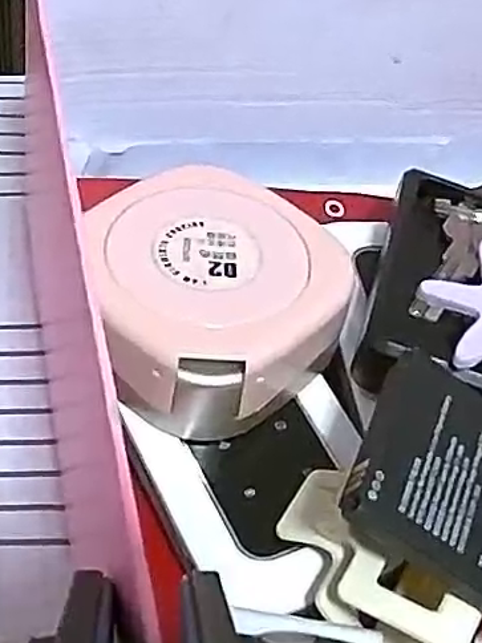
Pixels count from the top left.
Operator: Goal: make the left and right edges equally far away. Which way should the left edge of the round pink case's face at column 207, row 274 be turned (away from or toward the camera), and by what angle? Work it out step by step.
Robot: Normal (right, down, forward): x=0.14, y=-0.67, z=-0.73
Result: turn it 9 deg away from the camera
